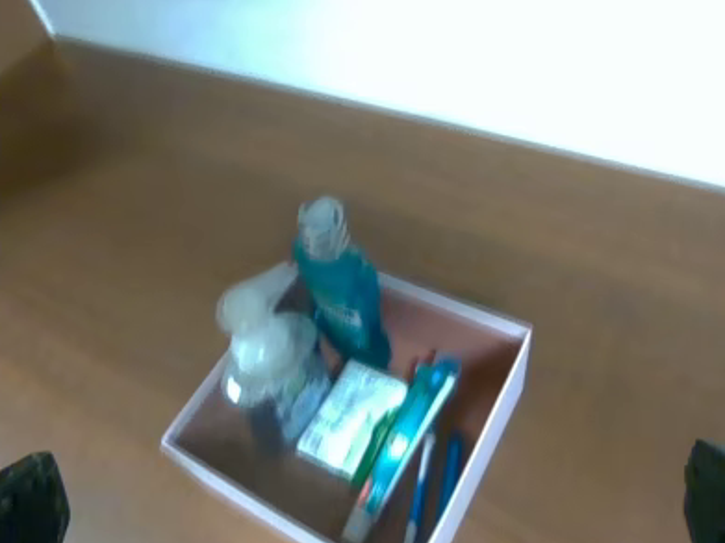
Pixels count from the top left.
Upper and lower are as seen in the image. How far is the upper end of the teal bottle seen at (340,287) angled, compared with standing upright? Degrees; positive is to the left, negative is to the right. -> 3
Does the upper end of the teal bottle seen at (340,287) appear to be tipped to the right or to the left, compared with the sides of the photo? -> left
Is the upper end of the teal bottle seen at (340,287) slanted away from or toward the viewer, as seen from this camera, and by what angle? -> toward by 47°
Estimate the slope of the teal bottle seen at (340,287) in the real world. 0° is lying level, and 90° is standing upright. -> 82°
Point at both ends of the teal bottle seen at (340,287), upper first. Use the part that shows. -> (310,202) and (370,373)
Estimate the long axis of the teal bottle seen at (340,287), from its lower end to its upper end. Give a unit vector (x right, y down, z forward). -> (-0.21, -0.68, -0.70)
